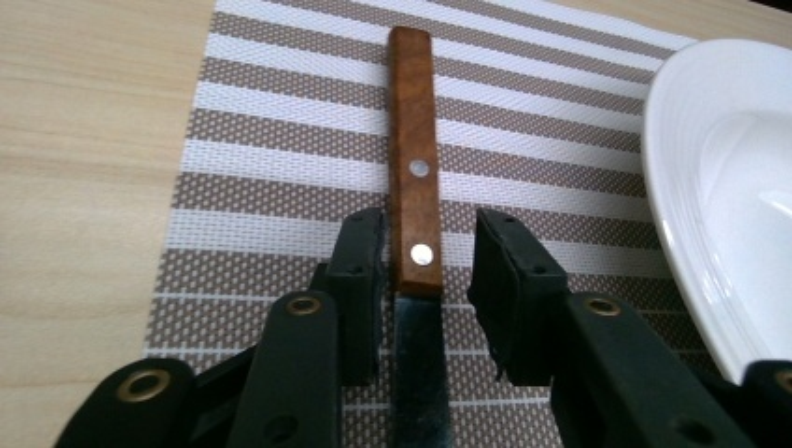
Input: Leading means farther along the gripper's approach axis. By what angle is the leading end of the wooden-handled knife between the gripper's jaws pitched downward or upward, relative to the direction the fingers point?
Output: up by 49 degrees
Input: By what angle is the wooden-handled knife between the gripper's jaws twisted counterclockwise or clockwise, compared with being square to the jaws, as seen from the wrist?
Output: 0 degrees
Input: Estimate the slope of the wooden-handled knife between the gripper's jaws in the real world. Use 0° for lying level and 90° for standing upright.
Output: 5 degrees
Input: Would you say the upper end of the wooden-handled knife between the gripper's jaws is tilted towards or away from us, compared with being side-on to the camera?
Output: away
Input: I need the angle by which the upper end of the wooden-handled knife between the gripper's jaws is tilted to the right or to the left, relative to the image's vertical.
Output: left by 1 degree
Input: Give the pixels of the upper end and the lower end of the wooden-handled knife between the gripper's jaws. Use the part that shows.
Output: (410, 26) and (421, 445)
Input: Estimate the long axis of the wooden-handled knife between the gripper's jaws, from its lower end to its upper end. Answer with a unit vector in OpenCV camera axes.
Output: (0.00, -0.92, 0.40)
